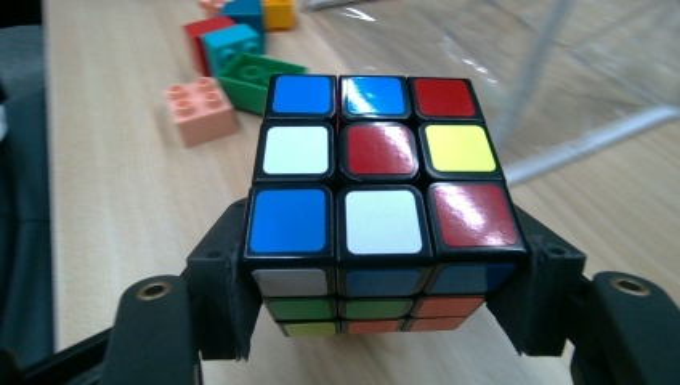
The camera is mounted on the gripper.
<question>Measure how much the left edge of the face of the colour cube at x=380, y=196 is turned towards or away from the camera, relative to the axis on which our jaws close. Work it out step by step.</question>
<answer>Normal (right, down, forward): x=0.02, y=-0.54, z=-0.84
Line between the fingertips: x=1.00, y=0.01, z=0.01
Result: 0 degrees.</answer>
